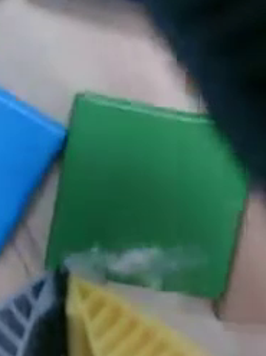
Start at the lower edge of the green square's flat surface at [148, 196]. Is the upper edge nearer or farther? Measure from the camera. nearer
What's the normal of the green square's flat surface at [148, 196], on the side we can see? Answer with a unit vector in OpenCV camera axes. [0.05, 0.20, -0.98]
